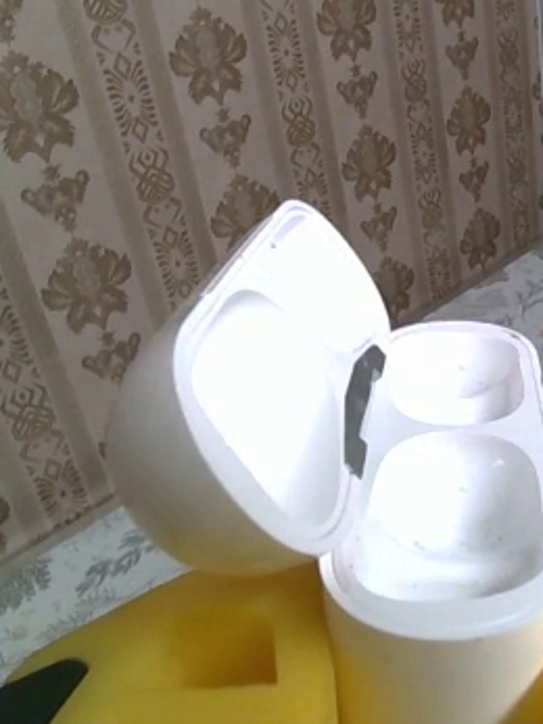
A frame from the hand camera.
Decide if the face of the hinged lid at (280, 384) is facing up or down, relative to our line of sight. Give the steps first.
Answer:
Normal (right, down, forward): (0.76, -0.49, -0.43)
Result: up
